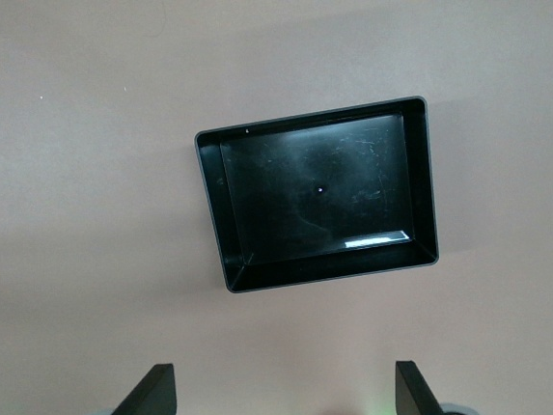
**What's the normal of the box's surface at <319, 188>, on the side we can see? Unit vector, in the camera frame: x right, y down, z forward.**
[-0.10, 0.17, -0.98]

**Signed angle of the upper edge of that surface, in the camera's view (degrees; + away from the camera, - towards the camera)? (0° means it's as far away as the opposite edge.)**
-7

